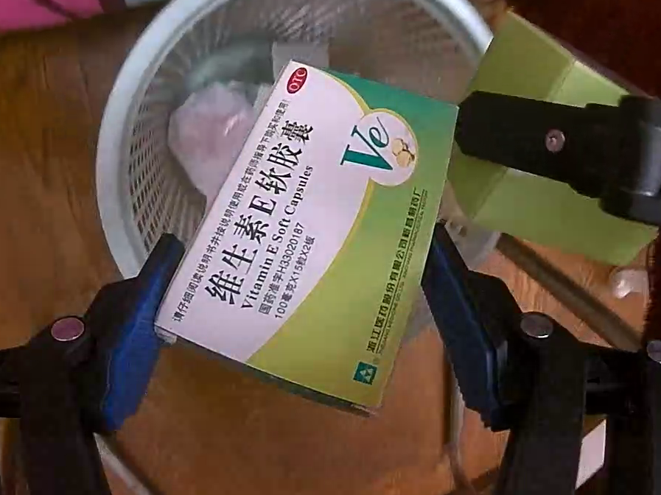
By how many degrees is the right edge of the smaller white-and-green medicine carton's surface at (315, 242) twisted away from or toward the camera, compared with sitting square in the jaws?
3° away
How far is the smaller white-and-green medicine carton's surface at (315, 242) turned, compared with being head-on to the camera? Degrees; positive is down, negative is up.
-20
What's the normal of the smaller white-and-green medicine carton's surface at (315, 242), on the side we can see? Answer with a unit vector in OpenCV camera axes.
x=0.13, y=-0.33, z=-0.93
